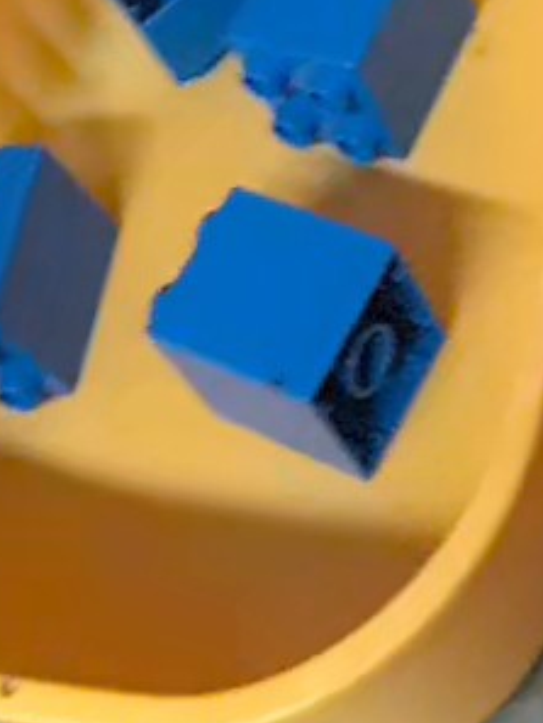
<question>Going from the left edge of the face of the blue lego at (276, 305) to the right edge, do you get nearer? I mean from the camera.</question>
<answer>yes</answer>
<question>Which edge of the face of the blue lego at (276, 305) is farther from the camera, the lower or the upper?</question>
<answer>upper</answer>
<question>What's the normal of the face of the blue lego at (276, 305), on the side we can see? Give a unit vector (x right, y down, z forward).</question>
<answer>[-0.40, -0.46, -0.79]</answer>
